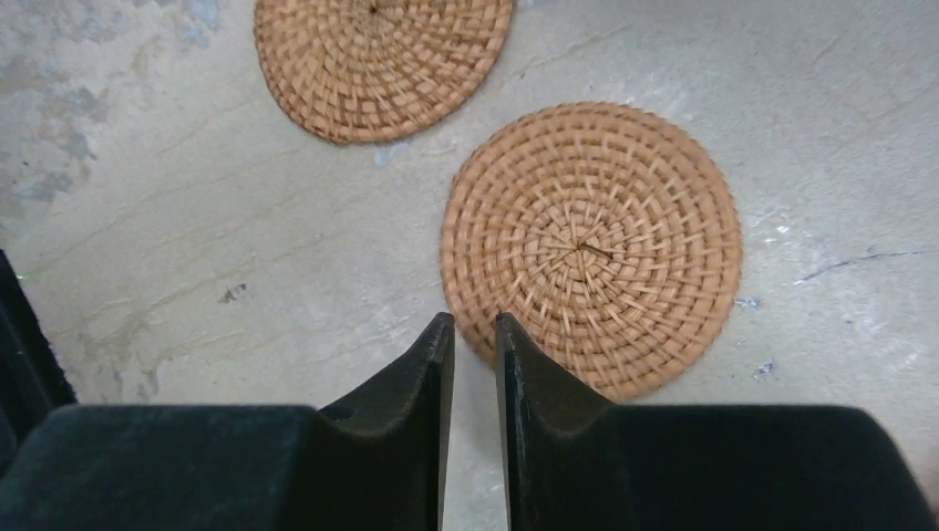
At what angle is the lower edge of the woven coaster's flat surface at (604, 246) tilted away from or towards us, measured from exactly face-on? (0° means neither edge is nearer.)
8 degrees towards us

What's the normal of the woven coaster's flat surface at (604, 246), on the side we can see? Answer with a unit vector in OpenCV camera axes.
(-0.23, -0.09, -0.97)

